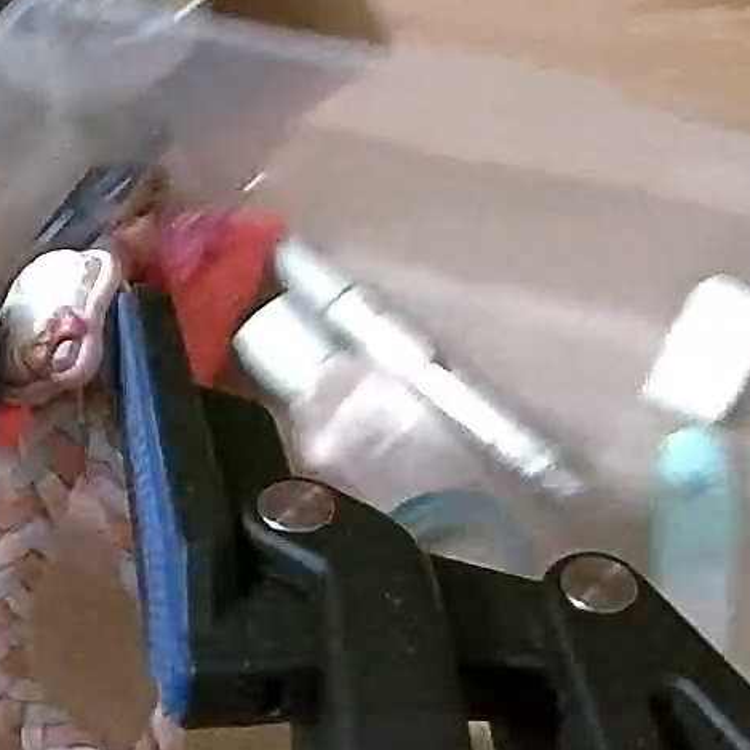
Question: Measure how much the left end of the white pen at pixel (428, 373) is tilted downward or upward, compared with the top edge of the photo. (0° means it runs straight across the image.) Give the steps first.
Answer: Ends: left (275, 250); right (579, 495)
Result: 39° up

